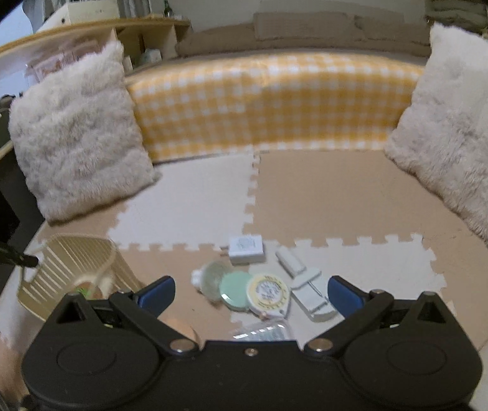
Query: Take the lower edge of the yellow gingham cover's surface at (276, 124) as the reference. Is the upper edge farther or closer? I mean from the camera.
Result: closer
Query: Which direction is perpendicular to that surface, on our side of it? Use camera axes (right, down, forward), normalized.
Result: x=-0.08, y=0.78, z=-0.62
